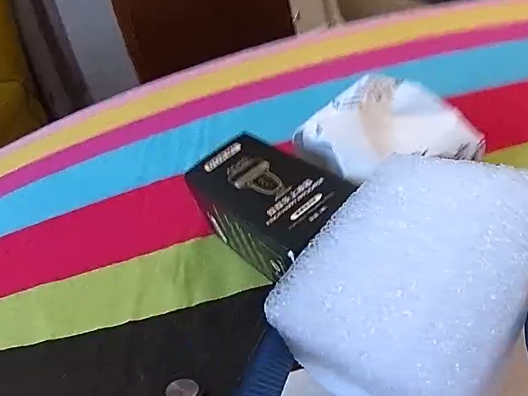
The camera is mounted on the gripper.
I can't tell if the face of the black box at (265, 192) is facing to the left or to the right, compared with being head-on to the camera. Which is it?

Left

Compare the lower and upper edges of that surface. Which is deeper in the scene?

Upper

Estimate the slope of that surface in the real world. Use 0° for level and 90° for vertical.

2°

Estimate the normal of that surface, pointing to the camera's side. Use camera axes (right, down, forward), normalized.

[-0.33, -0.72, -0.61]

